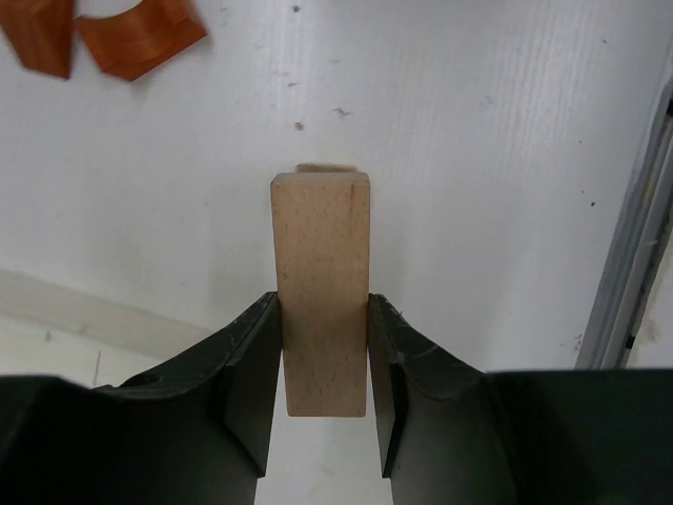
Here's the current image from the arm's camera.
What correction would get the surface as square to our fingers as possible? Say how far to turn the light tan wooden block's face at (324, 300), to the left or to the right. turn it 2° right
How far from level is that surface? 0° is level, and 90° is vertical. 8°
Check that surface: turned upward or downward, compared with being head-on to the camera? down
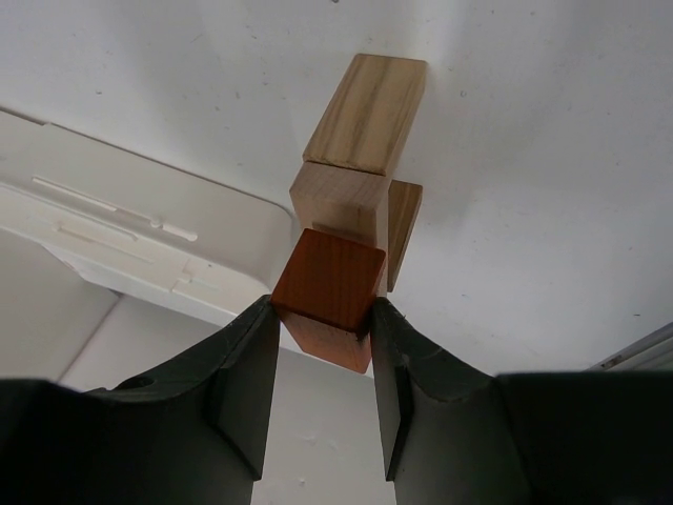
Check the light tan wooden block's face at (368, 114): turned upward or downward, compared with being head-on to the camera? up
